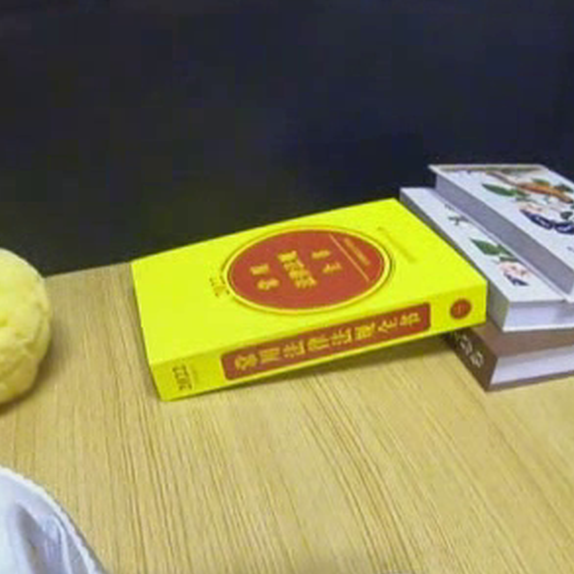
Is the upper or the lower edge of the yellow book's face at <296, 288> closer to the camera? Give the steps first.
Normal (right, down, forward): [-0.11, -0.82, -0.57]
Result: the lower edge
